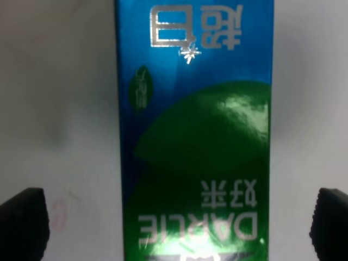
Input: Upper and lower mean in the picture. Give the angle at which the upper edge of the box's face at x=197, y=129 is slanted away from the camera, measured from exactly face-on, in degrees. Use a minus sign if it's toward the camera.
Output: -9
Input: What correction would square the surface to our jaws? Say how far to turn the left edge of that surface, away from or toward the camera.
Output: 0°
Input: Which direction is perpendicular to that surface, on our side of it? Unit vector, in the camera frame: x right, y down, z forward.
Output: x=0.03, y=0.16, z=-0.99
